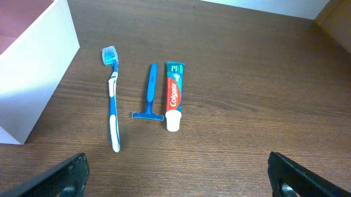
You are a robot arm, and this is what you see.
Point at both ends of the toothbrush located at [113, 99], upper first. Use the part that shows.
[112, 46] and [114, 152]

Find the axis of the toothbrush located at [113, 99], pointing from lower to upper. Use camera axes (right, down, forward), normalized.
[-0.23, -0.77, 0.59]

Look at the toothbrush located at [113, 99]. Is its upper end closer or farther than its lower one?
Farther.

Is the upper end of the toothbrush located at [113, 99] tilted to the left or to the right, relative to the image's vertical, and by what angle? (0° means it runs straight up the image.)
1° left.

